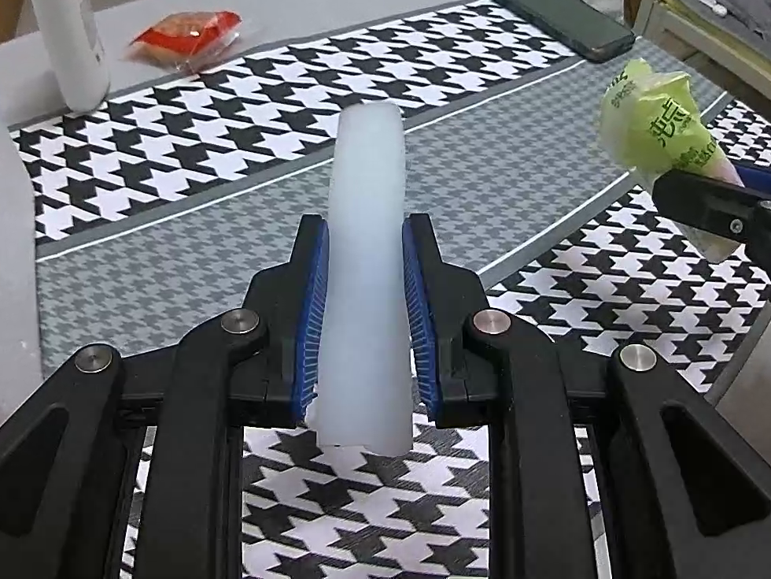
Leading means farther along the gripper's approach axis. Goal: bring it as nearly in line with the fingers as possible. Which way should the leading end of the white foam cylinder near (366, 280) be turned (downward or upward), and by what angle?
turn it 30° downward
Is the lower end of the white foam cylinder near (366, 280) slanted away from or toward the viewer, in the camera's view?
toward the viewer
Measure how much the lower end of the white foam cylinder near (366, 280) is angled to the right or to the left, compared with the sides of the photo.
2° to the left
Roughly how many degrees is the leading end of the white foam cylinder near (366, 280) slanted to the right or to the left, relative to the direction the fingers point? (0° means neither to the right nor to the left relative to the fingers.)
3° to the right
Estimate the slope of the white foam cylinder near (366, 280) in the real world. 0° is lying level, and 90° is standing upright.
8°
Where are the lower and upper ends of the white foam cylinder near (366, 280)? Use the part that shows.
(359, 455) and (371, 102)
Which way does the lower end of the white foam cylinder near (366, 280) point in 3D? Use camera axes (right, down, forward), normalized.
x=-0.01, y=0.92, z=-0.38
